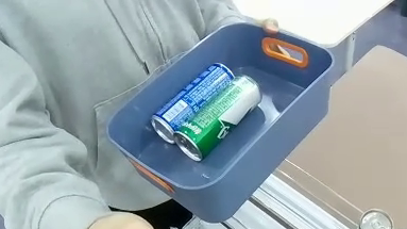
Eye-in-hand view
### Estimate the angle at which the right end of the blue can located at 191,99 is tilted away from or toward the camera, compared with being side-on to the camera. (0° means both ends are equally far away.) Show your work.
Ends: right 228,68; left 156,132
Axis, left to right (right, down, forward): x=0.66, y=-0.62, z=0.41
Result: 25 degrees away from the camera

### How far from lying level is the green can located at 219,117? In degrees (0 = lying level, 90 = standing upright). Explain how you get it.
Ends: upper 254,81; lower 184,153
Axis, lower to upper (right, down, forward): x=0.64, y=-0.65, z=0.40
Up: x=-0.18, y=-0.67, z=-0.72
Result: 2 degrees

